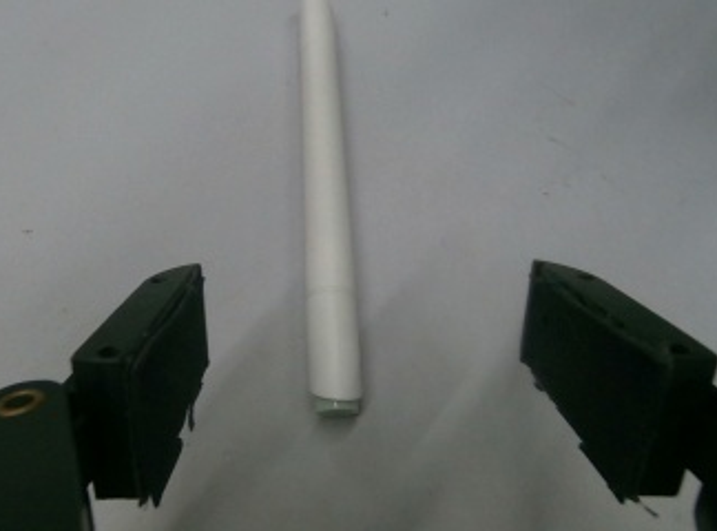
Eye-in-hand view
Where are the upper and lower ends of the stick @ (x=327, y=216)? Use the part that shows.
(x=314, y=0) and (x=339, y=415)
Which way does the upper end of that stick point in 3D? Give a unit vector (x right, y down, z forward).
[-0.08, -0.89, 0.45]
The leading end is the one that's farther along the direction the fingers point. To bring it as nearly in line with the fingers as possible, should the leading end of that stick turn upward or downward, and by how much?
turn it 46 deg down
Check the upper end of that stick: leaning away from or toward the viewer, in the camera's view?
away
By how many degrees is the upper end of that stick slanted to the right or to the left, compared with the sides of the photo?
3 deg left
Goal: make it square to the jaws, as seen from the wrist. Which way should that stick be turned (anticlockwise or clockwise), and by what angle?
turn it 3 deg clockwise
